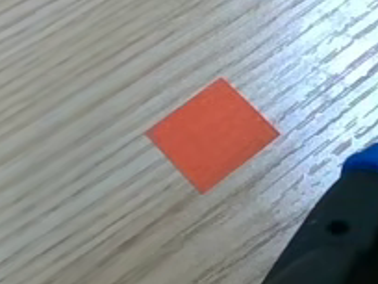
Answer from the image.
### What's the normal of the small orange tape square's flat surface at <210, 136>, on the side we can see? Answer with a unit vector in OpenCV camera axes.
[-0.26, -0.45, -0.86]

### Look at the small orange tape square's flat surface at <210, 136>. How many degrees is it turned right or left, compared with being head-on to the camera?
16° left

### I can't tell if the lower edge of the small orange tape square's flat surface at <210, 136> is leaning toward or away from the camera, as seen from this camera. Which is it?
toward the camera

